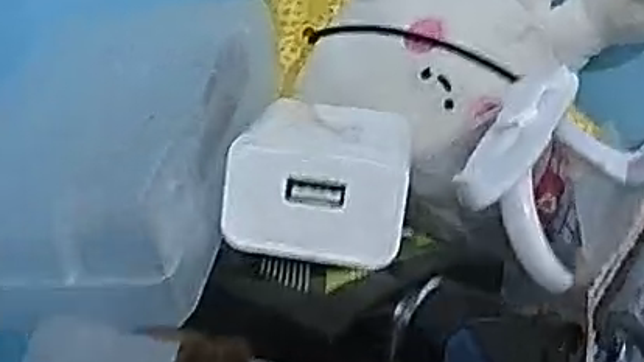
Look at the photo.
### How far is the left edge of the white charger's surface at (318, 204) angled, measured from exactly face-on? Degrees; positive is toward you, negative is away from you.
-5

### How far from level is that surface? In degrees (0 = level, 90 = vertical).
47°.

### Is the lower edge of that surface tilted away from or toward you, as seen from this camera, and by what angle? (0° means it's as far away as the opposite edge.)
Away from me by 4°.

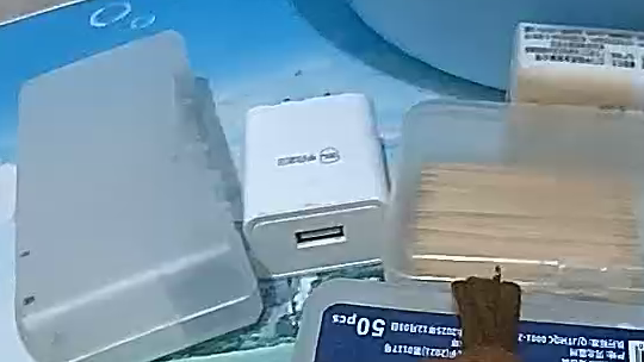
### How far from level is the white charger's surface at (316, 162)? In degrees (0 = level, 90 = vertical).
2°.

